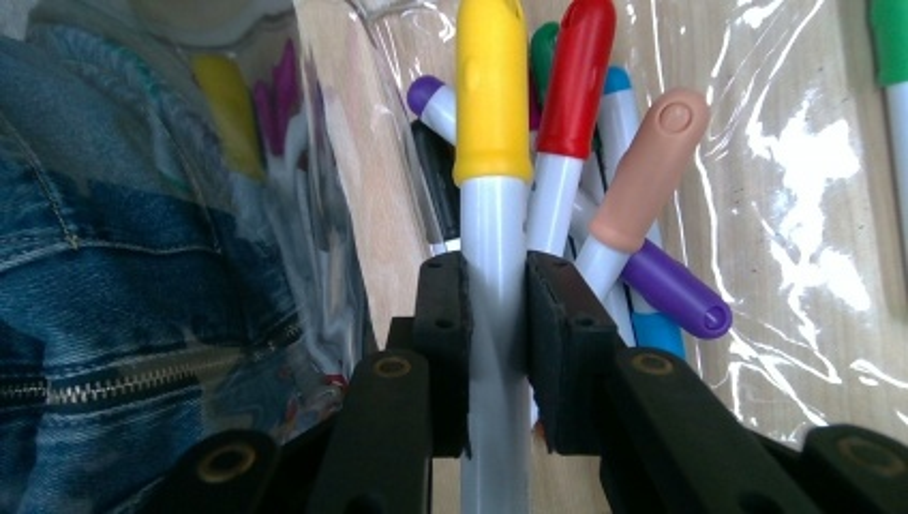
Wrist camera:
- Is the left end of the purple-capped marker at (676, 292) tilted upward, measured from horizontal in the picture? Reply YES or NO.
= YES
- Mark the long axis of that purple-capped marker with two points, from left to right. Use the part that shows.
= (630, 257) and (726, 331)
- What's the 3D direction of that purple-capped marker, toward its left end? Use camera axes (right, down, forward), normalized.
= (-0.79, -0.61, -0.01)
